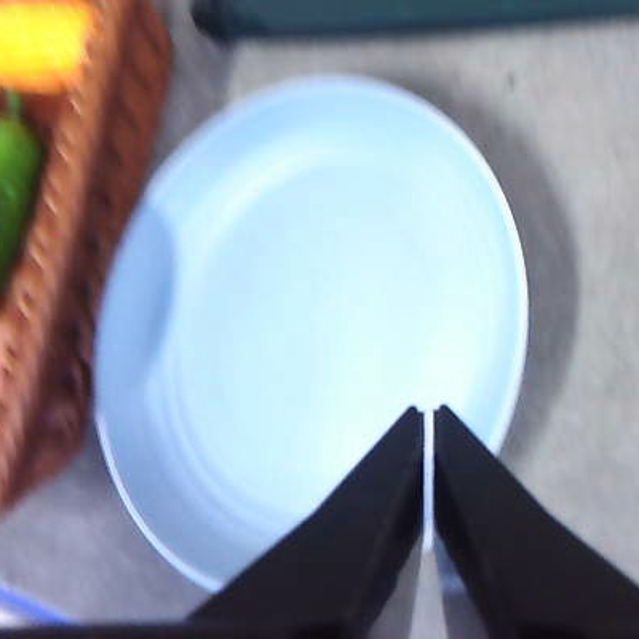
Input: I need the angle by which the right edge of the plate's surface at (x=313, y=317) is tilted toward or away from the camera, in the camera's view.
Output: 34 degrees toward the camera
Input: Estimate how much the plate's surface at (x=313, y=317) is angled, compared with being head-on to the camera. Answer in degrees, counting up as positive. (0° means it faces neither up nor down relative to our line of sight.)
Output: 10
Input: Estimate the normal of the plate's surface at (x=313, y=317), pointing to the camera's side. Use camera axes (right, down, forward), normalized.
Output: (-0.55, -0.15, -0.82)
